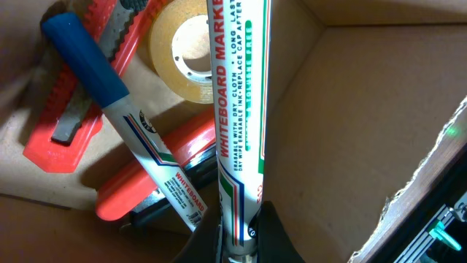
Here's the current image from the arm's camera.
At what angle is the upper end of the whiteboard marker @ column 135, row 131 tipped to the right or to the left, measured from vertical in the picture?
35° to the left
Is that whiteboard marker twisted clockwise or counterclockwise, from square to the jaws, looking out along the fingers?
counterclockwise
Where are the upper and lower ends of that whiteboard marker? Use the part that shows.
column 55, row 15 and column 201, row 223
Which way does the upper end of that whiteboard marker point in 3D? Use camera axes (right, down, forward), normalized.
(-0.46, -0.84, -0.29)
